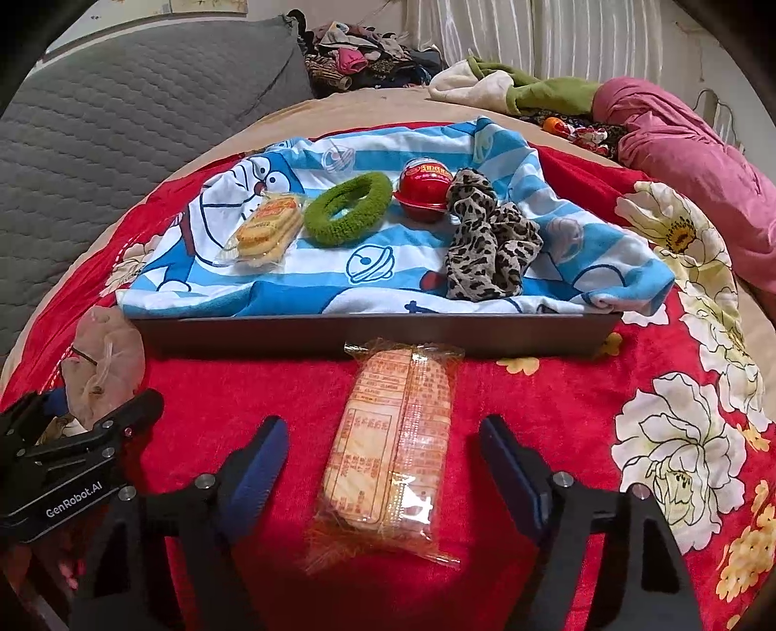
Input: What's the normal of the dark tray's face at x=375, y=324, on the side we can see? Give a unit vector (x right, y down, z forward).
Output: x=-0.06, y=0.65, z=-0.76
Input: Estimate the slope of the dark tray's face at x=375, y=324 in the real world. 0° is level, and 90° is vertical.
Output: 86°
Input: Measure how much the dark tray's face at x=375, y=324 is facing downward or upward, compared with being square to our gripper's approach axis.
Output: Downward by 31°
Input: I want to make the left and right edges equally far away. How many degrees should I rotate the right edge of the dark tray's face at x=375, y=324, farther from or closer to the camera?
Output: Turn it farther from the camera by 7°
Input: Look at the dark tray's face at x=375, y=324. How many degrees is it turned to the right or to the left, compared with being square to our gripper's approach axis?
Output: To the left by 4°
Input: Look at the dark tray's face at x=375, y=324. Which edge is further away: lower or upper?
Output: The lower edge
